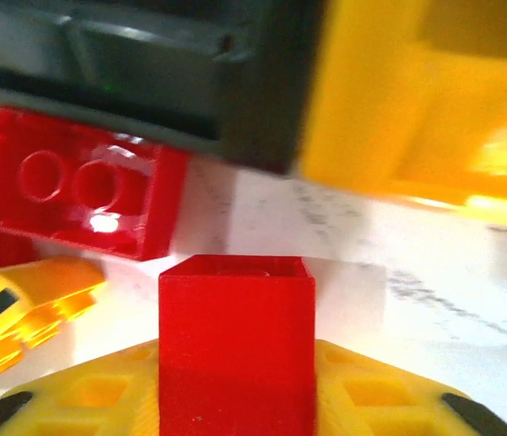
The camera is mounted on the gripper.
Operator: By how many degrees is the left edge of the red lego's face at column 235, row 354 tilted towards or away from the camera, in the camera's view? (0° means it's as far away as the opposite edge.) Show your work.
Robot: Normal (right, down, forward): [-0.01, 0.04, -1.00]
Result: Away from the camera by 4 degrees
